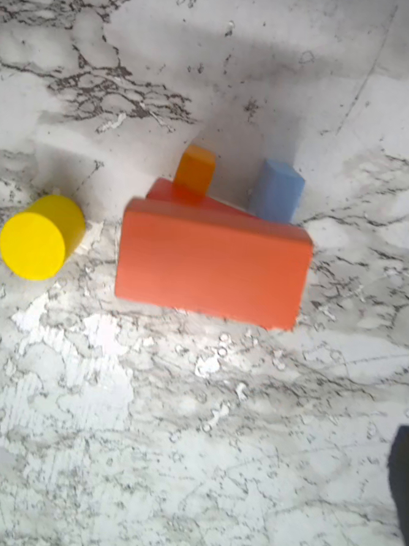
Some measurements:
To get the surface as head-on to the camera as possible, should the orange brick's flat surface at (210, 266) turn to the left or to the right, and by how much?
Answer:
Turn it 2° to the right
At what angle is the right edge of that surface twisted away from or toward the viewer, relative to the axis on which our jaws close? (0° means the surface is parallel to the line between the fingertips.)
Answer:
4° toward the viewer
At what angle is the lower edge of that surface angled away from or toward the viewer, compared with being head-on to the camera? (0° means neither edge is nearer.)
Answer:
23° away from the viewer
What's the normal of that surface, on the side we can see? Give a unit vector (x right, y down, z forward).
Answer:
(-0.04, 0.40, -0.91)
